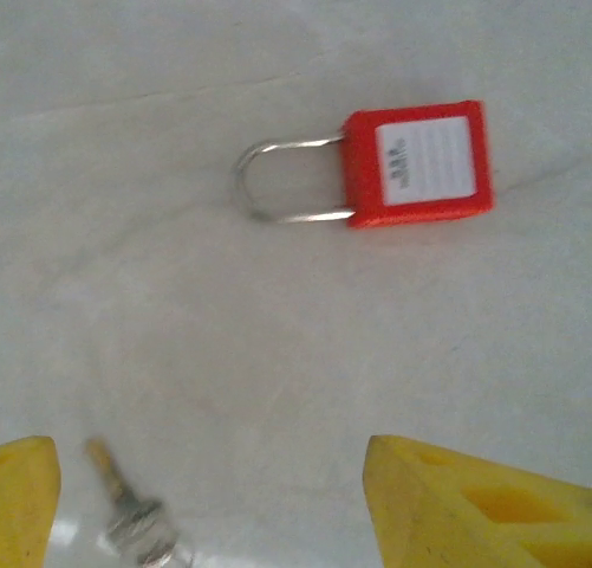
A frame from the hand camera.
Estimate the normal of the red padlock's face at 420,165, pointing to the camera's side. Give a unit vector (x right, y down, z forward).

(0.18, 0.00, -0.98)

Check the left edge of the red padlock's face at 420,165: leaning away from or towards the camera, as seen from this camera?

Towards the camera.

